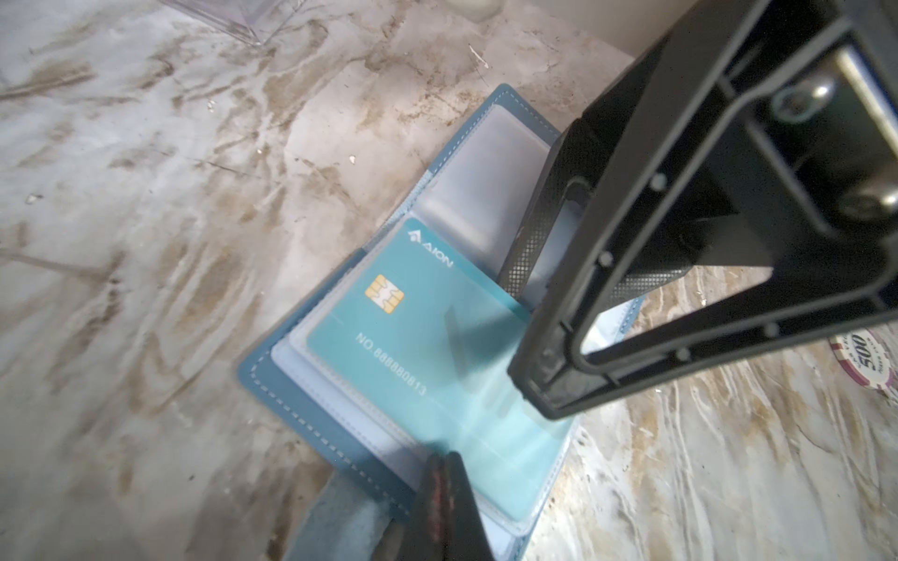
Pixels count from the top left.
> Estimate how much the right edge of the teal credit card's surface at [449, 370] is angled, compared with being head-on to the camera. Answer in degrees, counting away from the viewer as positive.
12
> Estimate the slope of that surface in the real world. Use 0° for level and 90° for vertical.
9°
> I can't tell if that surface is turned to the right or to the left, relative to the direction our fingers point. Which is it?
to the right
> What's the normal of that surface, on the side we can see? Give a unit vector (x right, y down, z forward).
[0.21, -0.27, -0.94]
